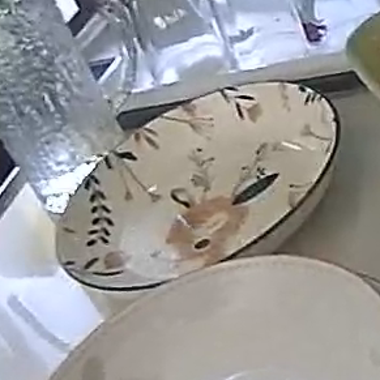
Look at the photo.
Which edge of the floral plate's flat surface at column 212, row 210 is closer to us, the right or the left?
The right edge.

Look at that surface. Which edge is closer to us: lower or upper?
The lower edge.

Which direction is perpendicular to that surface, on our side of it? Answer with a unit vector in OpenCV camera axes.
x=-0.44, y=-0.75, z=-0.50

